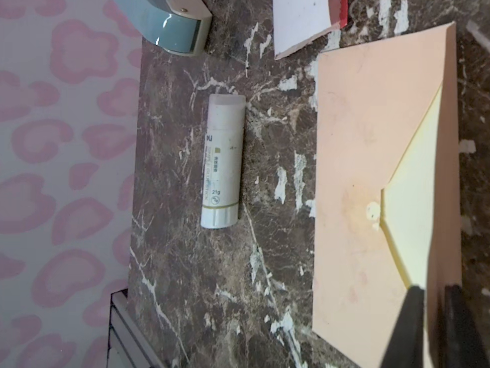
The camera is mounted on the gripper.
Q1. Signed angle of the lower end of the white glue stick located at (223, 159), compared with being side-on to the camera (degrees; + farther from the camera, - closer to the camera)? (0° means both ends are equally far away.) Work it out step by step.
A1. Ends: lower (218, 228); upper (228, 94)
Axis, upper to lower (right, down, forward): x=-0.01, y=0.97, z=0.22
Result: 10

